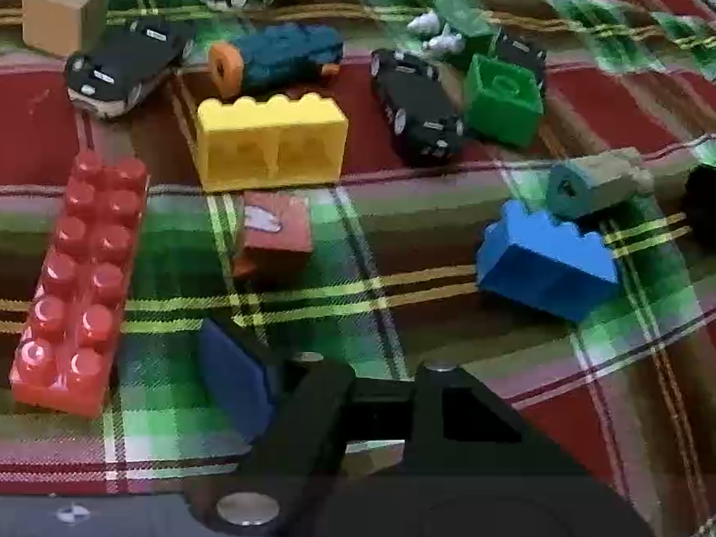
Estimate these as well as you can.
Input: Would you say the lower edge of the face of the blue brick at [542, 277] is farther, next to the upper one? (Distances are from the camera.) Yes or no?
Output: Yes
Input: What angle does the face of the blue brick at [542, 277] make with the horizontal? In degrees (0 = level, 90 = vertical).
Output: 88°
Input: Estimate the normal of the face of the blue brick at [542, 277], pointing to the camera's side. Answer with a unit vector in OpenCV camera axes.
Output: x=-0.11, y=0.73, z=-0.68
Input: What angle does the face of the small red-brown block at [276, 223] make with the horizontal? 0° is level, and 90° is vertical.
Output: 7°
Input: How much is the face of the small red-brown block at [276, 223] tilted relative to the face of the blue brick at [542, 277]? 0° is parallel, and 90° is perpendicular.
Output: 82°
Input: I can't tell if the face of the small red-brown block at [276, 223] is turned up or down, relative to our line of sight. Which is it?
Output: Up
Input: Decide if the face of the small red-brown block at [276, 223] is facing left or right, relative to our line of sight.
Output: Right
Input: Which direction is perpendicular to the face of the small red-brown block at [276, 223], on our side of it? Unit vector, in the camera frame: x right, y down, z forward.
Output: x=0.34, y=-0.49, z=-0.80
